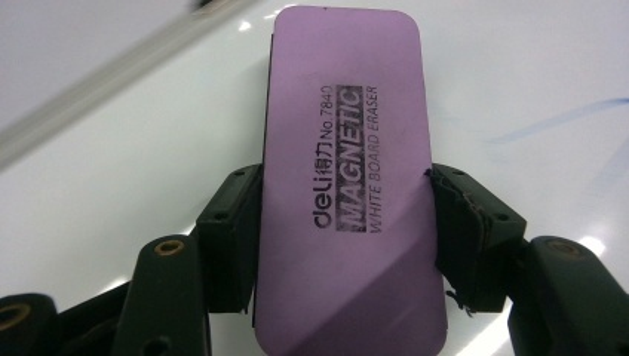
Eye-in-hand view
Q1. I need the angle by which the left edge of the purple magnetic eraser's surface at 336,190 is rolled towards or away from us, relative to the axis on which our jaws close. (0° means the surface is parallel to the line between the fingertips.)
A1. Towards us by 2°.

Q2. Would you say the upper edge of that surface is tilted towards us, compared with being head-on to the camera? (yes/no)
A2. No.

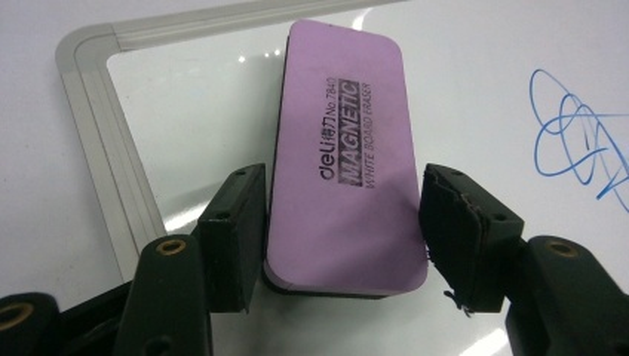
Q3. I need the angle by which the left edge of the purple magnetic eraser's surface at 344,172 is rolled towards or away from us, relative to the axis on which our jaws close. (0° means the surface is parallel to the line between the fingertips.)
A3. Towards us by 12°.

